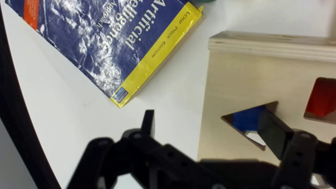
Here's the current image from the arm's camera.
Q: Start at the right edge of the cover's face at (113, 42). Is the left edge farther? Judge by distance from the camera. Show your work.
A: Normal (right, down, forward): (-0.28, 0.32, -0.90)
Result: Yes
